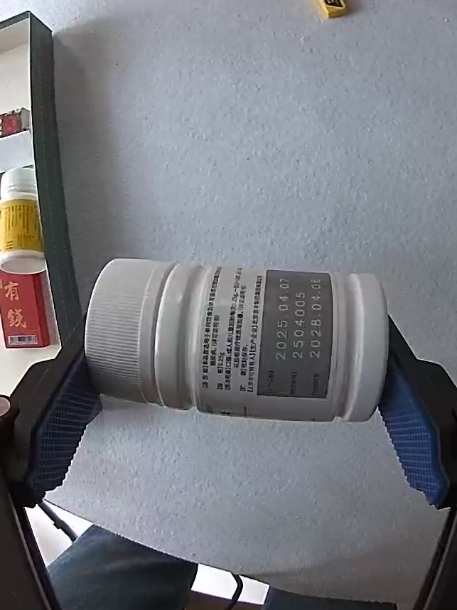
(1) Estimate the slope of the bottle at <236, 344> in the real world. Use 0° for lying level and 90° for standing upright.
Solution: 3 deg
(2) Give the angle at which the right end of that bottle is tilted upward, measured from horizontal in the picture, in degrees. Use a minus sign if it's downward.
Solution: -6
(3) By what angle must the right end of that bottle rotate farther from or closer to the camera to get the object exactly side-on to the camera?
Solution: turn it 3 deg farther from the camera
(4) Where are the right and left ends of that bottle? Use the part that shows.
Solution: <387, 353> and <85, 323>
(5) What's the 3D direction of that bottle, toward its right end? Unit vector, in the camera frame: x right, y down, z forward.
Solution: x=0.99, y=0.10, z=-0.08
